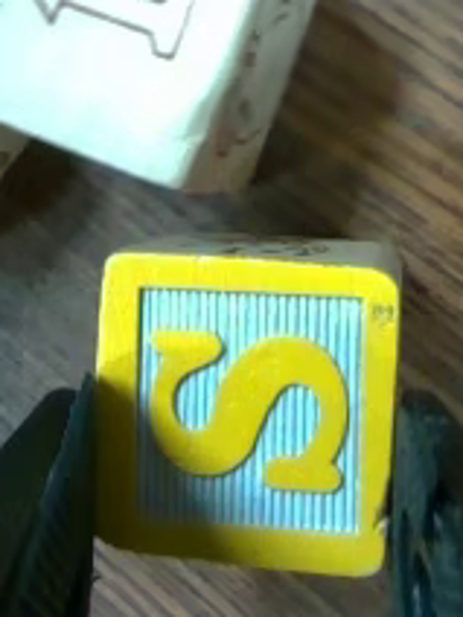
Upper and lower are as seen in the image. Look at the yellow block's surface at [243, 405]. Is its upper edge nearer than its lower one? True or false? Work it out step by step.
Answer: Normal (right, down, forward): (-0.17, 0.16, -0.97)
Result: true
